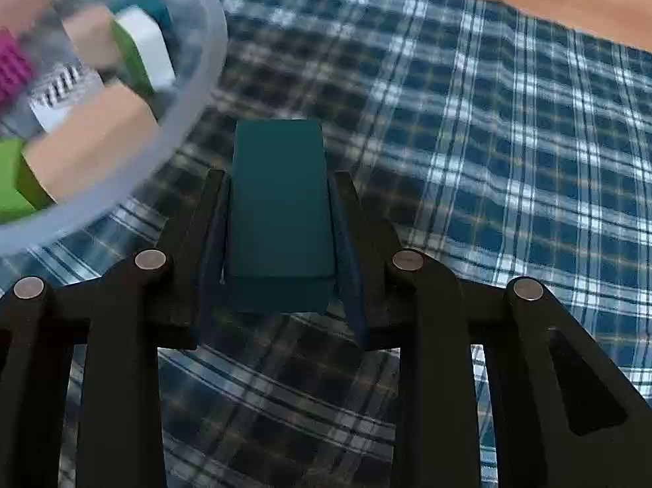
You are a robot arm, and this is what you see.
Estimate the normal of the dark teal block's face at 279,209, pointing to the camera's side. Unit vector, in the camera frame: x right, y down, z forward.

(0.06, -0.46, -0.89)

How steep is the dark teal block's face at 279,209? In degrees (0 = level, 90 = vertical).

5°.

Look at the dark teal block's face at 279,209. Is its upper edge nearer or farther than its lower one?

Farther.

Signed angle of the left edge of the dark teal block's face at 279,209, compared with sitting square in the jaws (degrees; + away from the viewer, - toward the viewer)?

2

